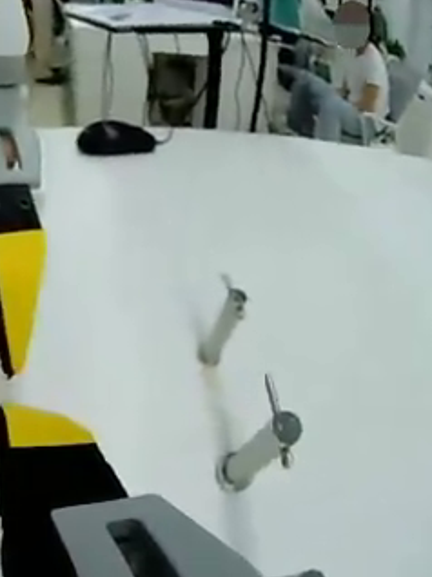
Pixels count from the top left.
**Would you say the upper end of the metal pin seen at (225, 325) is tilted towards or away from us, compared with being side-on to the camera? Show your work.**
Ends: upper (243, 286); lower (204, 362)
Axis, lower to upper (right, down, forward): x=0.31, y=-0.71, z=-0.63
Result: Towards.

